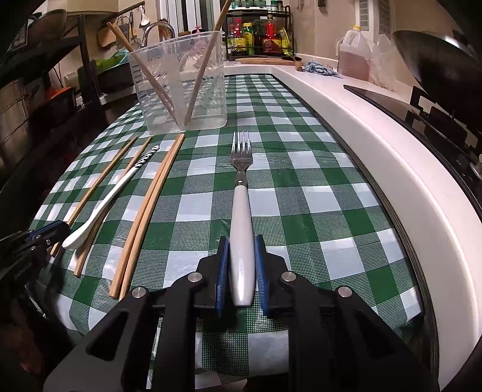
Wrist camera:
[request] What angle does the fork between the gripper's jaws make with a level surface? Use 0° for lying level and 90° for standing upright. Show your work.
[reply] Ends: upper (241, 131); lower (242, 306)
Axis, lower to upper (right, down, forward): x=0.00, y=-0.67, z=0.74
Up: x=-0.05, y=-0.70, z=-0.71
Result: 3 deg
